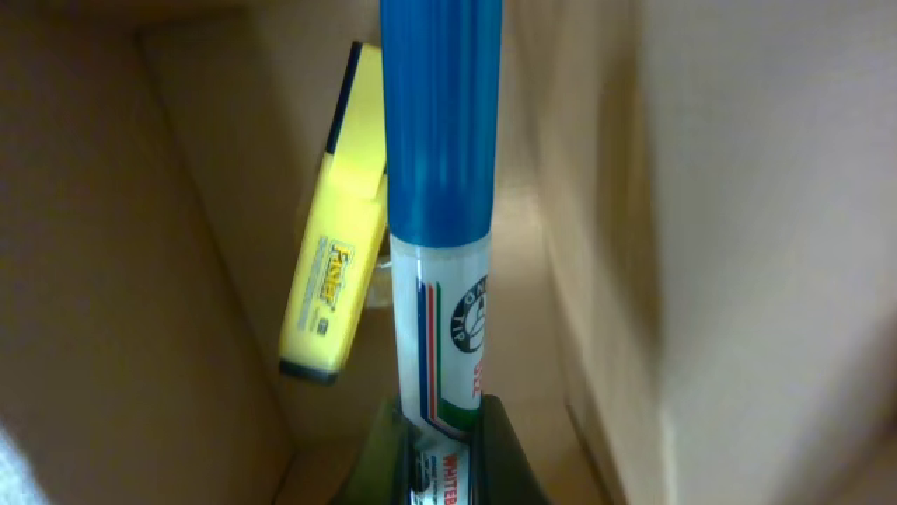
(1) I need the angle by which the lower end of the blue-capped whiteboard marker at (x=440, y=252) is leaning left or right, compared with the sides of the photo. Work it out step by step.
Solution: Ends: lower (x=441, y=504); upper (x=439, y=0)
Result: 0 deg
